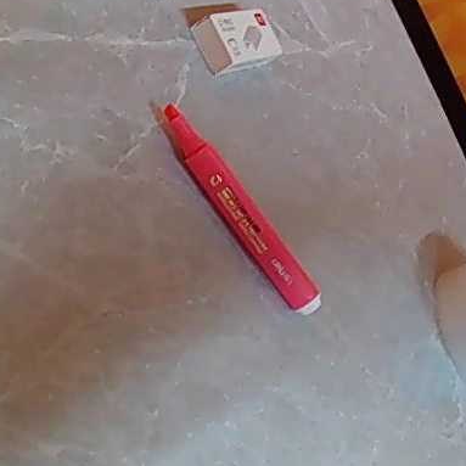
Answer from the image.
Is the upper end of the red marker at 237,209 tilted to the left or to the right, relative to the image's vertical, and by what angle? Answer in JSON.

{"direction": "left", "degrees": 36}

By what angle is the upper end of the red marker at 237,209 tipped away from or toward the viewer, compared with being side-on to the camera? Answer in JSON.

{"direction": "toward", "degrees": 8}

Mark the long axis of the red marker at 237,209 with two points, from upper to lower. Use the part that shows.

163,107 and 312,311

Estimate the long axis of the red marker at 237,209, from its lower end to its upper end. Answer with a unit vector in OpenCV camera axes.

(-0.59, -0.79, -0.15)

